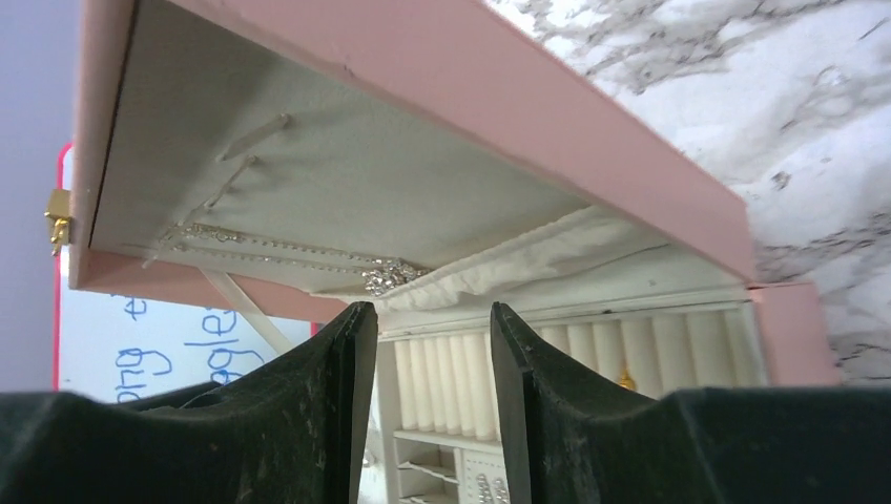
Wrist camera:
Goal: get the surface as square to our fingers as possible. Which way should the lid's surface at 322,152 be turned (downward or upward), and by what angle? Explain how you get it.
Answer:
Normal (right, down, forward): x=-0.05, y=0.96, z=-0.29
Fingers: x=0.00, y=-0.76, z=0.65
Result: turn it upward by 23°
